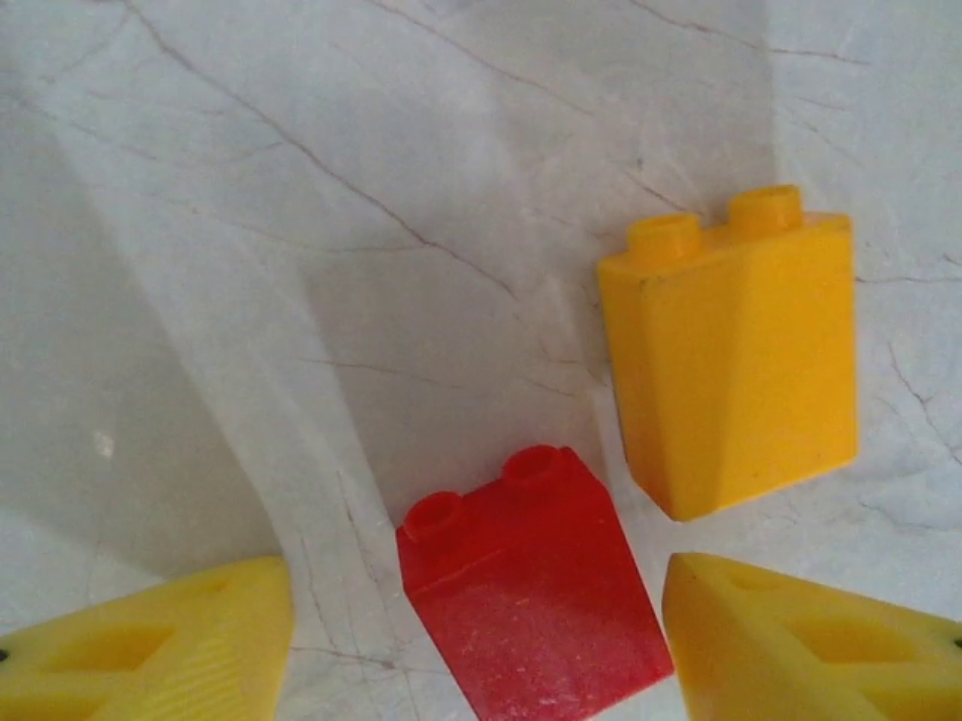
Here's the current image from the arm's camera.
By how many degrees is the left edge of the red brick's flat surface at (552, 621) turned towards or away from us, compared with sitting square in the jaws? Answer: Towards by 11 degrees
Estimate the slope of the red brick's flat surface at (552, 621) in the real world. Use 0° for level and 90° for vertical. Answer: 2 degrees
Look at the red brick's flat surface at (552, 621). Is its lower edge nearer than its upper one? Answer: No
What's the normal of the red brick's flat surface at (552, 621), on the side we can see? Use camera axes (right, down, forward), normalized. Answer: x=0.20, y=0.25, z=-0.95
